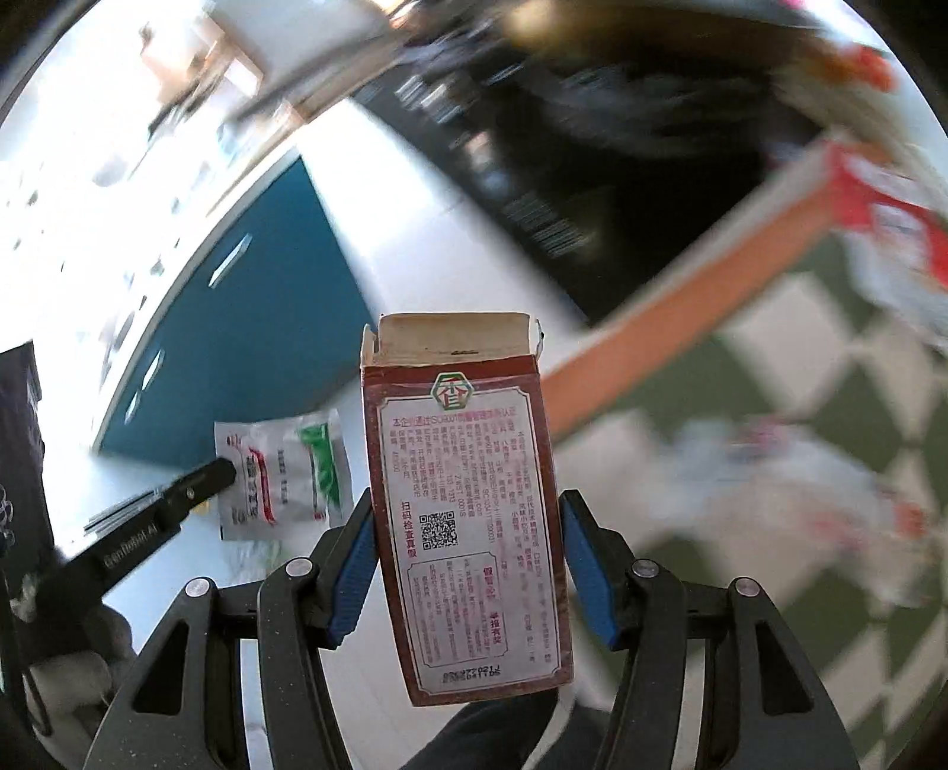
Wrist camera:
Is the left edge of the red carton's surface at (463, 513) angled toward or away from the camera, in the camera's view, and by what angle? Toward the camera by 5°
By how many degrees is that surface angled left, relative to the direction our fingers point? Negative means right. -8
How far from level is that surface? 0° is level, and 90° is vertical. 31°
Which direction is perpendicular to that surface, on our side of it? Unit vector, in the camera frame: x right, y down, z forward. x=0.12, y=-0.30, z=-0.95
